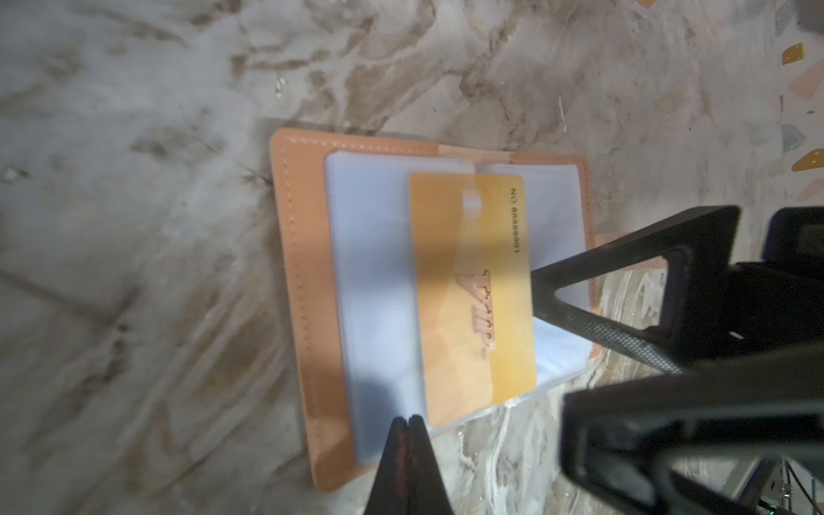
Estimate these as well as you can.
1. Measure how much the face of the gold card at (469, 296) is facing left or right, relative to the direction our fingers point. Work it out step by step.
Normal (right, down, forward): x=0.41, y=-0.03, z=-0.91
Fingers: x=-0.03, y=-0.41, z=0.91
Result: 25° right
